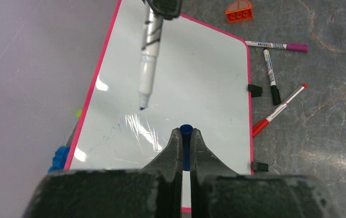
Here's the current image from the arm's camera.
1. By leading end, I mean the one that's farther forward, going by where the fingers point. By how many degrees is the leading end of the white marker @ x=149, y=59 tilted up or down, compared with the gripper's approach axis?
60 degrees up
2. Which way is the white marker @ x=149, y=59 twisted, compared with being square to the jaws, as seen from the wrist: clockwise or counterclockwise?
clockwise
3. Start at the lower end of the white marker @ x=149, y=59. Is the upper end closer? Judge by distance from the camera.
yep
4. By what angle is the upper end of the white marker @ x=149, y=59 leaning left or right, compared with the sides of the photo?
7 degrees right
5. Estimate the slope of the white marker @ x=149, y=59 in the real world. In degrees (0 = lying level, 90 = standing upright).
35 degrees
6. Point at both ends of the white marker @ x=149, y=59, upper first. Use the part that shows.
x=155, y=3 and x=143, y=110
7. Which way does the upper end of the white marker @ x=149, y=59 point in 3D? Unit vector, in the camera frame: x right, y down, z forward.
[0.15, -0.92, -0.36]
